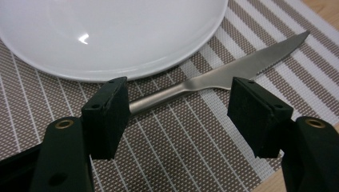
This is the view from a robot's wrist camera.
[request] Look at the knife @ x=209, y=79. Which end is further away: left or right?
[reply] Right.
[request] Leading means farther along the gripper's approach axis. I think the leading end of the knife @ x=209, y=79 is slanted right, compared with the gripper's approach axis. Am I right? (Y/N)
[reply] Y
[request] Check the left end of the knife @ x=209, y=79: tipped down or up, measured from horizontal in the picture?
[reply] Down.
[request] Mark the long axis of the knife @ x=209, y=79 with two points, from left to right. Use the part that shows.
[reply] x=129, y=108 and x=313, y=42
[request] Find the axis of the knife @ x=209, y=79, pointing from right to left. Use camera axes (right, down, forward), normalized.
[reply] (-0.93, 0.33, -0.19)
